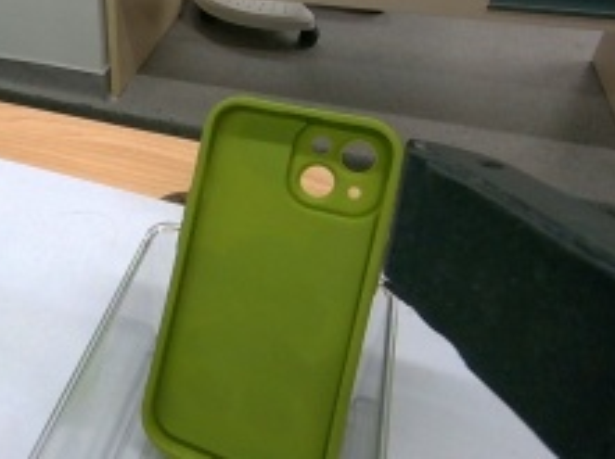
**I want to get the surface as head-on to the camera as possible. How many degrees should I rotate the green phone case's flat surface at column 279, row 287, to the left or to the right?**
Turn it right by 3°.

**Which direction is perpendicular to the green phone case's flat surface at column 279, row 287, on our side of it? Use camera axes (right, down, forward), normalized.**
(-0.01, 0.03, -1.00)

